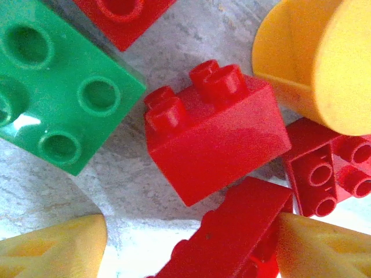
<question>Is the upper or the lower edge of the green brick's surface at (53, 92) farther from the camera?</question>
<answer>Lower</answer>
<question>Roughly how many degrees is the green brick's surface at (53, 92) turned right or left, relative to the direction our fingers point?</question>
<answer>13° right</answer>
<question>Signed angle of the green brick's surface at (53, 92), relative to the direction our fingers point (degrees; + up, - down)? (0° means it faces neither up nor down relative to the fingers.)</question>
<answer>2</answer>
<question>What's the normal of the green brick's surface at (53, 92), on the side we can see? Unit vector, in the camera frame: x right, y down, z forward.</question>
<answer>(0.22, 0.38, -0.90)</answer>
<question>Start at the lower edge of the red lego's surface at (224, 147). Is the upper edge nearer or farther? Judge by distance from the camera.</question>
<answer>Nearer</answer>
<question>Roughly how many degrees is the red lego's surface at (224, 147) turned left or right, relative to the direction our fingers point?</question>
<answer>10° right</answer>
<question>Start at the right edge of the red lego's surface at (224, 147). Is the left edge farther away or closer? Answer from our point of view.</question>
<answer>Closer</answer>
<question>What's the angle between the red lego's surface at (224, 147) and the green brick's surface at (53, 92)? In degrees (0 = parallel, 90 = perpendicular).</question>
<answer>3°</answer>
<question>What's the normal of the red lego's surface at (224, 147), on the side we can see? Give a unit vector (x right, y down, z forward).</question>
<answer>(0.17, 0.36, -0.92)</answer>
